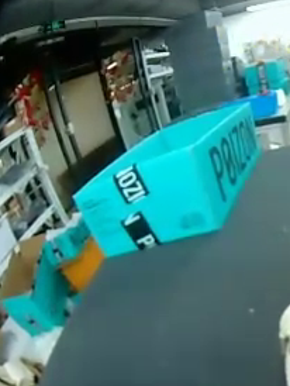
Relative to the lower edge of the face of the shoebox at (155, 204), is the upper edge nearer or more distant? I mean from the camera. nearer
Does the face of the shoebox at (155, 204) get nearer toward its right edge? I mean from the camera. yes
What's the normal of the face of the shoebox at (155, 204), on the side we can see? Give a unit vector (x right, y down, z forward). (-0.44, 0.44, -0.78)
